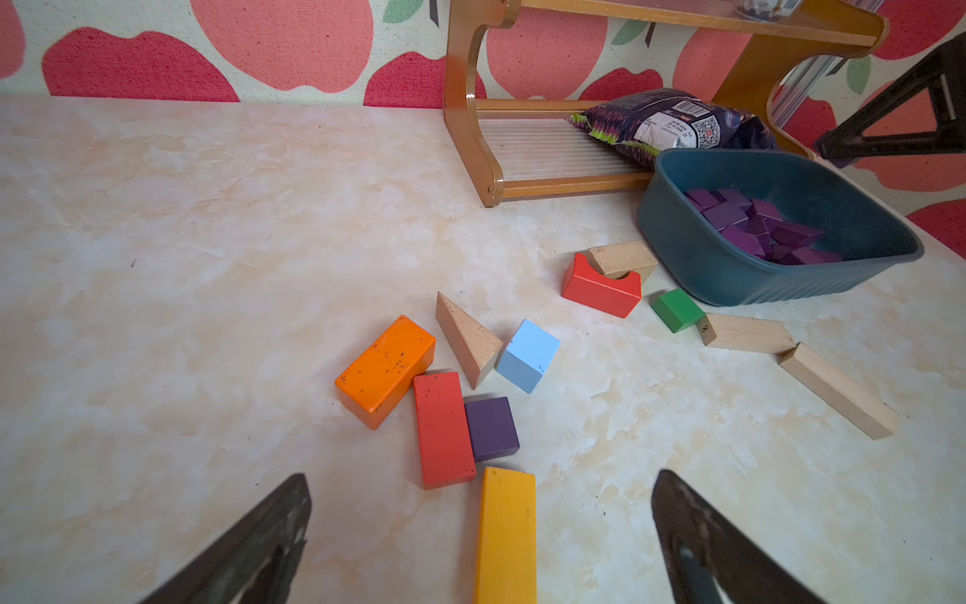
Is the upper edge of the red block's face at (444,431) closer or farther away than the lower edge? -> farther away
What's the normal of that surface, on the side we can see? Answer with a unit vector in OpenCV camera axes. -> (0.18, -0.59, -0.78)
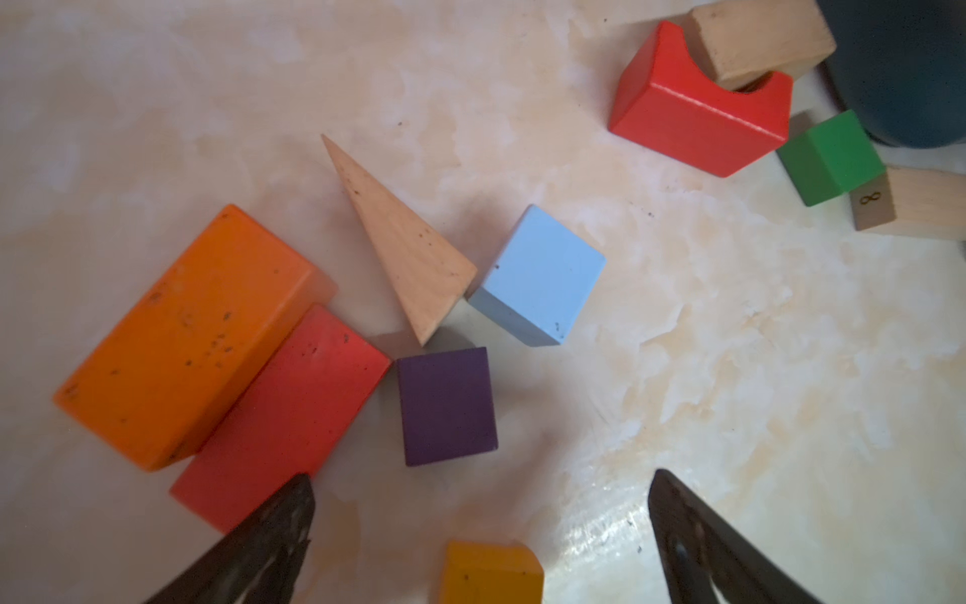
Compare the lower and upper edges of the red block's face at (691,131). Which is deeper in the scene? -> the lower edge
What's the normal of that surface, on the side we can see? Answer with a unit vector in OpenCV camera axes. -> (-0.28, 0.94, -0.19)
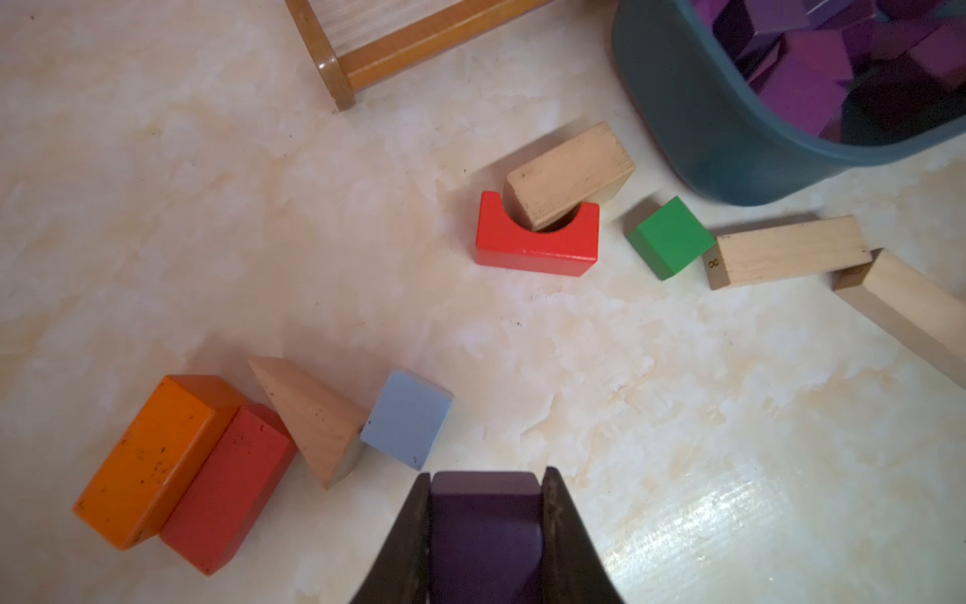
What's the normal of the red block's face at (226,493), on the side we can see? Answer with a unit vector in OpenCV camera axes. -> (-0.01, -0.21, -0.98)
